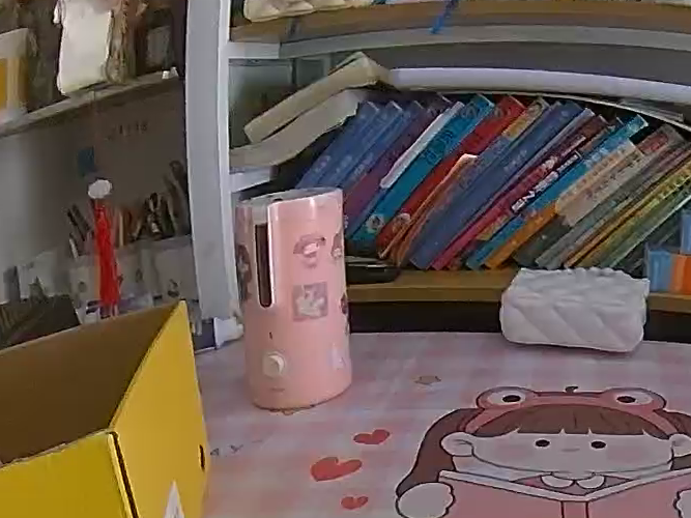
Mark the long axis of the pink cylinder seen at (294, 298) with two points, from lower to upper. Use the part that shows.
(301, 407) and (292, 190)

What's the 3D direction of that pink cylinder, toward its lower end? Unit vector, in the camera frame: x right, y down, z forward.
x=0.05, y=0.98, z=0.18

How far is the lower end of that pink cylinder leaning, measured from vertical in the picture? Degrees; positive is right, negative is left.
2

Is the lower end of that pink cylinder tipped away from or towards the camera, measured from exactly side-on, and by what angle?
13 degrees away

